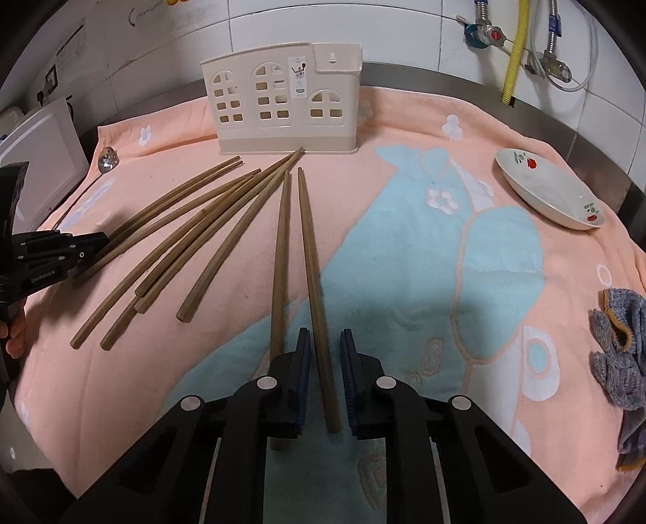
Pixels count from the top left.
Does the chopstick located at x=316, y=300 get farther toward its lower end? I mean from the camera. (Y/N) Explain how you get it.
Ends: lower x=333, y=433; upper x=301, y=167
Axis, upper to lower (right, down, forward): (0.12, 0.74, -0.66)
Result: N
